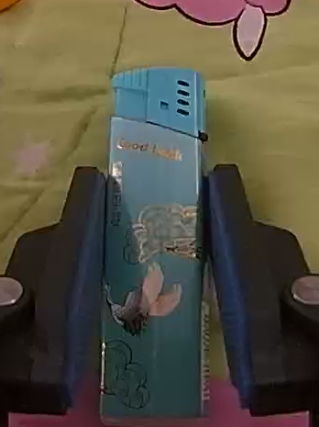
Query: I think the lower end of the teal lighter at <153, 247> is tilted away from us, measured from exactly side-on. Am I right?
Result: no
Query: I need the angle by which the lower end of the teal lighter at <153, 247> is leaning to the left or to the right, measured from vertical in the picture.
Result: left by 1°
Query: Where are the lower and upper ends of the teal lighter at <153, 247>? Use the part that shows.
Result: <150, 423> and <156, 68>
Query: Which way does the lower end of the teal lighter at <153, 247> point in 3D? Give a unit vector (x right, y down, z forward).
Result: x=-0.01, y=0.95, z=-0.30
